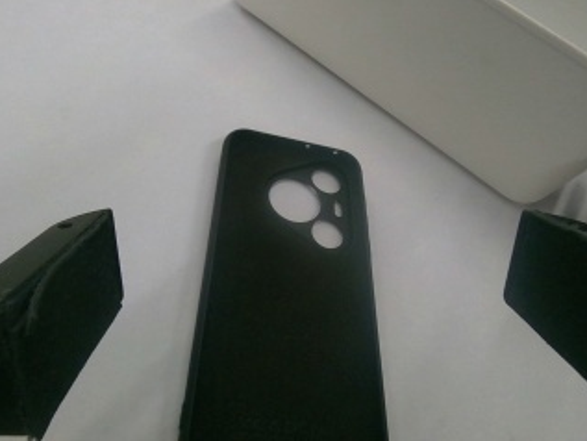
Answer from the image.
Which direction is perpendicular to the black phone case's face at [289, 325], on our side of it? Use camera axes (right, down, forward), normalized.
[0.31, -0.54, -0.78]
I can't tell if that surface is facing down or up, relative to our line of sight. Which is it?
up
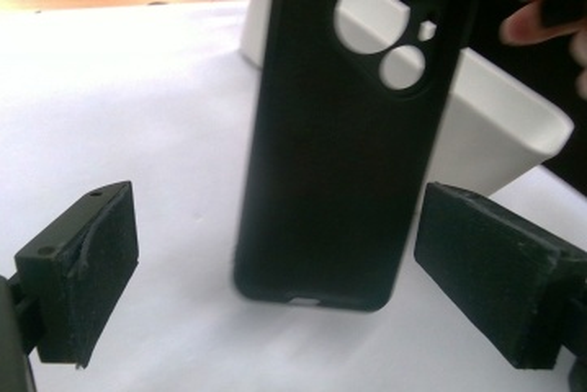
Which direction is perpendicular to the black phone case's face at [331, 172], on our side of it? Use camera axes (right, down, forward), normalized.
[0.15, 0.27, -0.95]
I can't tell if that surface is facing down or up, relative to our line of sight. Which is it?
down
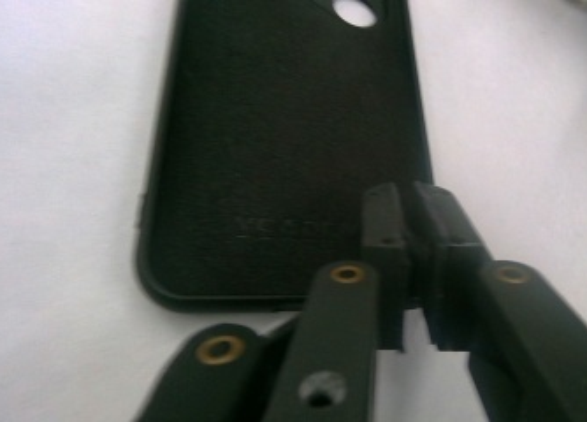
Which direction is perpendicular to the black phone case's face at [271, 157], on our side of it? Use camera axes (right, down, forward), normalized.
[0.17, -0.38, -0.91]
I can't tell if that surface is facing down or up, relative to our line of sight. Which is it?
up
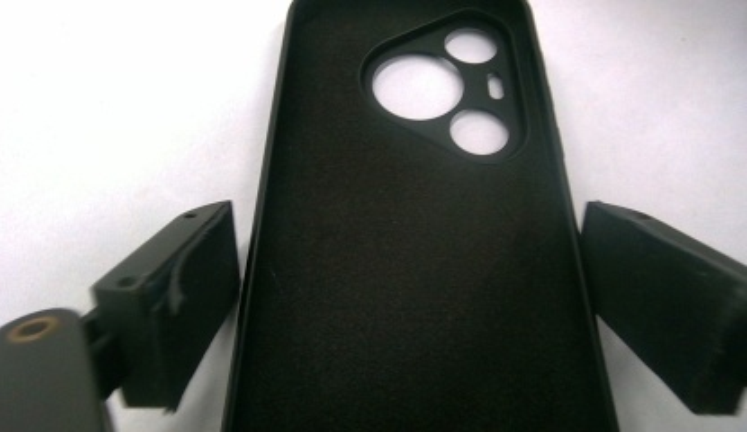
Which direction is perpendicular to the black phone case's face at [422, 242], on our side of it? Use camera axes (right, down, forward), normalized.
[0.02, -0.43, -0.90]
